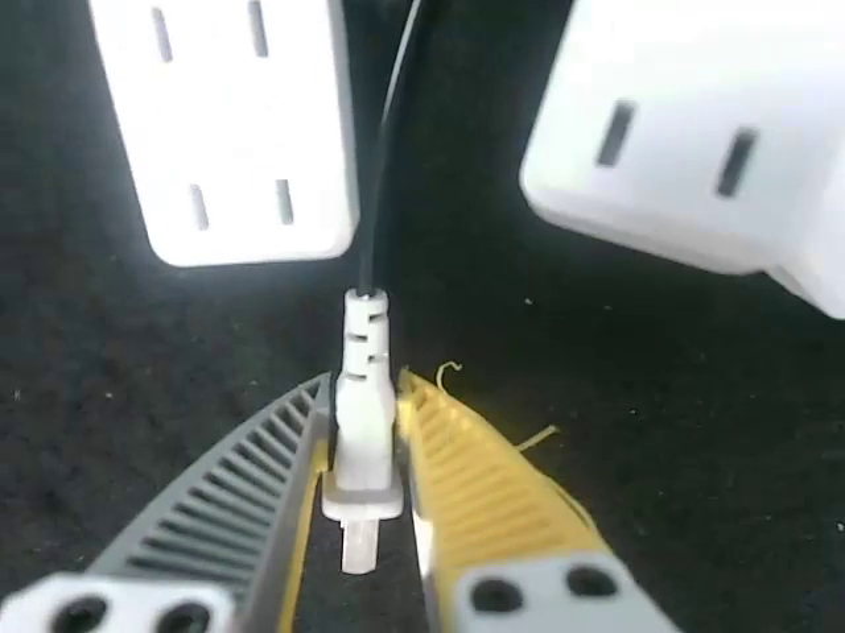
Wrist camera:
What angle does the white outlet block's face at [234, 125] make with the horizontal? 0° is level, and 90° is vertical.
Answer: 9°
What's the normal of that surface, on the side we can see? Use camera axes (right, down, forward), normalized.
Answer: x=0.10, y=0.32, z=-0.94
